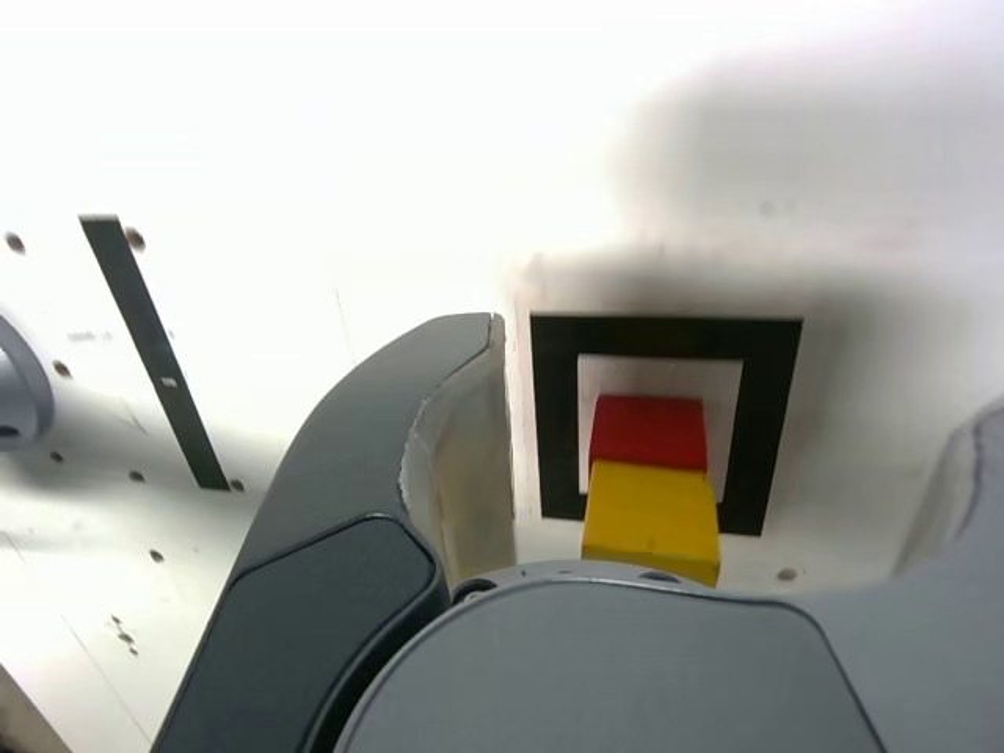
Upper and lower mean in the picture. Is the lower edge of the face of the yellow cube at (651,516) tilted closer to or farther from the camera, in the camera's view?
closer to the camera
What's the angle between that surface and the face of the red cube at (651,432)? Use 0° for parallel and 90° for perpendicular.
1 deg
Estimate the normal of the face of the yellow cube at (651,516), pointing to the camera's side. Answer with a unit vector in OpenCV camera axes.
[-0.04, -0.85, -0.53]
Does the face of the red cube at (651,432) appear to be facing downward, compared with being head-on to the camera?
no
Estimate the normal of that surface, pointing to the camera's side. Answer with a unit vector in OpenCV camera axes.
[-0.06, -0.85, -0.53]
